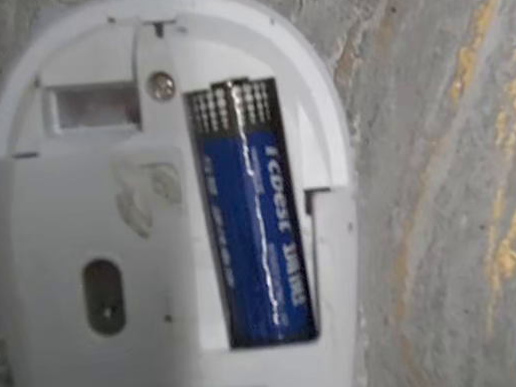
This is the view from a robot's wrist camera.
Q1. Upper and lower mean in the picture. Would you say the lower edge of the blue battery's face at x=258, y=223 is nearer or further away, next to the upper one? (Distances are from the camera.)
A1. further away

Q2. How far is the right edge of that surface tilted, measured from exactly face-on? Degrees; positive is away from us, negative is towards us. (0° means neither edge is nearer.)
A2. 2

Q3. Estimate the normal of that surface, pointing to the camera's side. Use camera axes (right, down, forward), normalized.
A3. [0.03, 0.11, -0.99]

